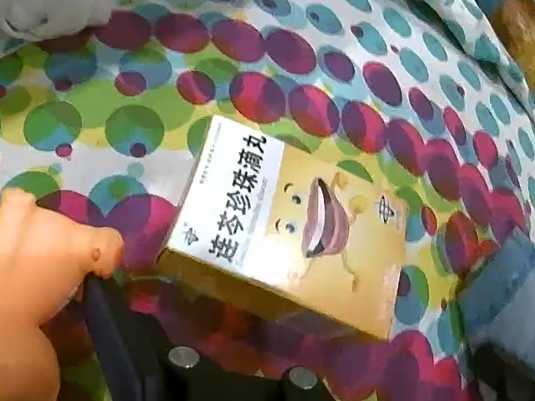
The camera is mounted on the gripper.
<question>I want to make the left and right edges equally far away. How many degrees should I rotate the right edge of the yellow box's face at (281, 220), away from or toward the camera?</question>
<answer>turn it 25 degrees toward the camera</answer>
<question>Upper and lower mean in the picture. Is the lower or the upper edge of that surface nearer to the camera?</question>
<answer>lower</answer>
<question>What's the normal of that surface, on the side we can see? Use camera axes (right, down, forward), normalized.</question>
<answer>(0.36, -0.38, -0.85)</answer>
